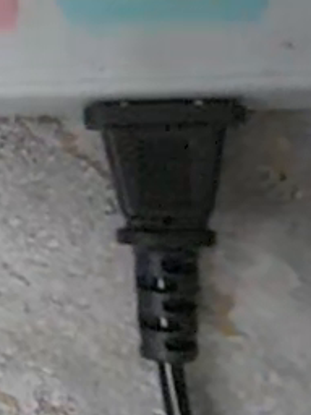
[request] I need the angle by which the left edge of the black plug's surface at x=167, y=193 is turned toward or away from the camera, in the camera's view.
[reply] 3° toward the camera
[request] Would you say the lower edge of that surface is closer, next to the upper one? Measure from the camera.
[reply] Nope
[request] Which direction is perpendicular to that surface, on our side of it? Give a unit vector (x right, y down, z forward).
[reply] x=0.04, y=0.21, z=-0.98
